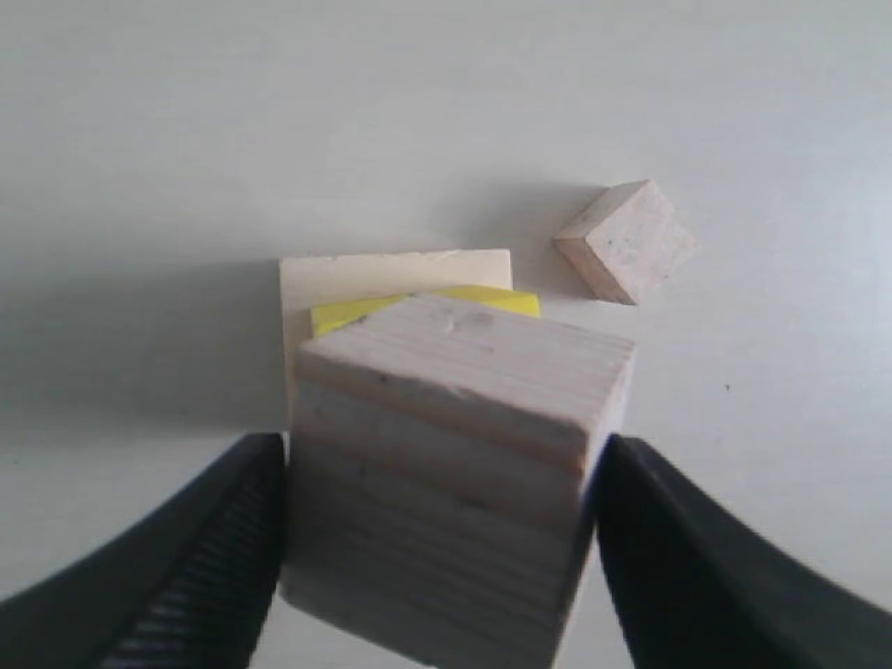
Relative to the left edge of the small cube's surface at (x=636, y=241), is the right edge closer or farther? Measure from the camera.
Farther
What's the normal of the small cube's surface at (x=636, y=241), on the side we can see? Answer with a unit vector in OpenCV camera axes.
x=0.18, y=0.12, z=-0.98
